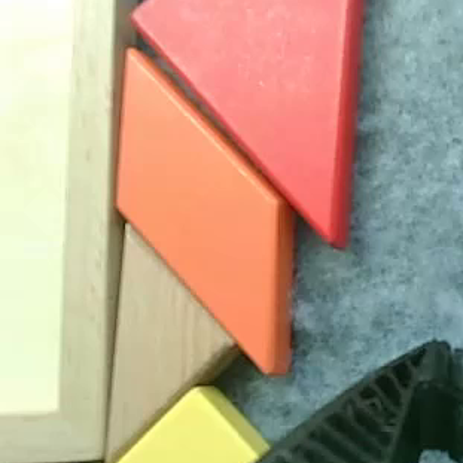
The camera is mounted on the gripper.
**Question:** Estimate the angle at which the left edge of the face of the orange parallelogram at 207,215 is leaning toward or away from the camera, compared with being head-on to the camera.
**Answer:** Away by 29°.

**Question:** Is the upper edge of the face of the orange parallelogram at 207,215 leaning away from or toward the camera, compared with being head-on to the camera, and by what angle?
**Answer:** Away by 12°.

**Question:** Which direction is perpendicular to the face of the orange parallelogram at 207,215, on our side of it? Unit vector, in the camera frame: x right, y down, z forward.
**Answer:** x=-0.45, y=-0.16, z=-0.88

